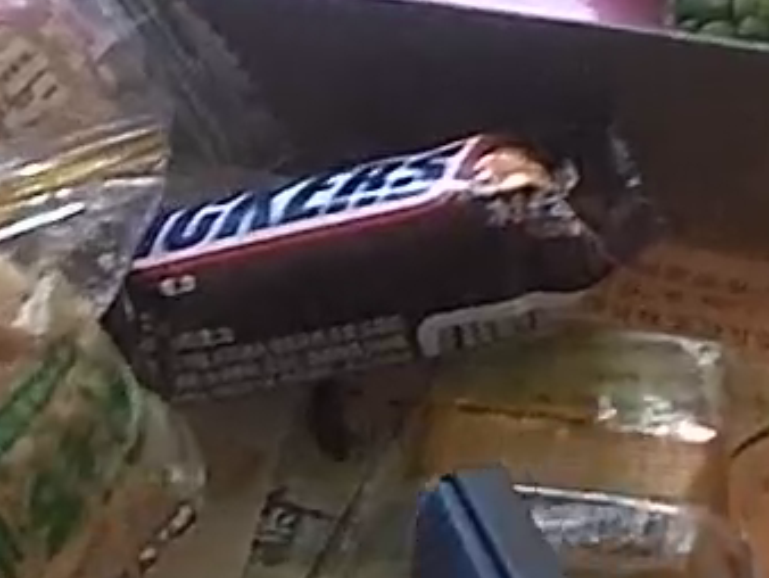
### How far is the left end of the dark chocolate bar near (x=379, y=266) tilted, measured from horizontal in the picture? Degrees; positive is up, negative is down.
-12

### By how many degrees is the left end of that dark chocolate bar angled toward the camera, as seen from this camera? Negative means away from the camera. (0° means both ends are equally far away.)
-8

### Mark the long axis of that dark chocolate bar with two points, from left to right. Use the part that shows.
(x=113, y=320) and (x=643, y=208)

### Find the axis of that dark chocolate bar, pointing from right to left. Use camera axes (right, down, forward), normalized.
(-0.97, 0.20, 0.13)

